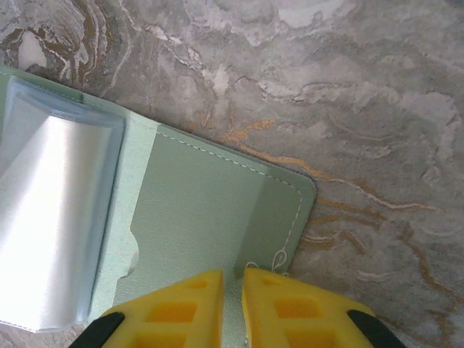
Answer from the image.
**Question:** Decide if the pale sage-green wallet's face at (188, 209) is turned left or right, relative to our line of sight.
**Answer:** Left

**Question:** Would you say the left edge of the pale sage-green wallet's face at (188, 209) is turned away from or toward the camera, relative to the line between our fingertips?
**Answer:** Away from the camera

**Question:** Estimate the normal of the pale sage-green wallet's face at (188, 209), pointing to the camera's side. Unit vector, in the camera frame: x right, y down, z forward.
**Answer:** x=-0.36, y=0.06, z=-0.93

